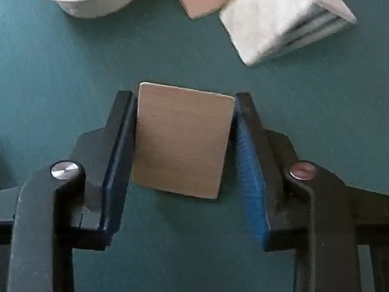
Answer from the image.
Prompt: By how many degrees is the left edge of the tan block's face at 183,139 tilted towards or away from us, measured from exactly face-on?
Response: Away from us by 5°

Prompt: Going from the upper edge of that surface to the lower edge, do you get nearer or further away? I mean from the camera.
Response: Further away

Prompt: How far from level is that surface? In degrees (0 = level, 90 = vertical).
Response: 45°

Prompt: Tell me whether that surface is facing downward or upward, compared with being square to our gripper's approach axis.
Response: Upward

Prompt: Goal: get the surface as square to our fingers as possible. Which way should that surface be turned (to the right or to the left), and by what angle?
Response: Turn it to the right by 5°

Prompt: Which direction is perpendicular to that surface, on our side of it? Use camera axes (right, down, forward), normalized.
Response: [-0.06, 0.43, -0.90]

